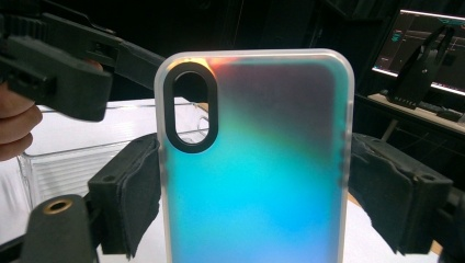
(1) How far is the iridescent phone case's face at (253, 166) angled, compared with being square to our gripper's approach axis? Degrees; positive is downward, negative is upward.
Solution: -9
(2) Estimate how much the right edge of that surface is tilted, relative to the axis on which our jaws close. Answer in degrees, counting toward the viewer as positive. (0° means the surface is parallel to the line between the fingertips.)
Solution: 3
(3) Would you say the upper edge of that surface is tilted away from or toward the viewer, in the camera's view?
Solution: Toward
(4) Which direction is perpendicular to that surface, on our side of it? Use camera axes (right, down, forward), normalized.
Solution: (-0.04, 0.16, -0.99)
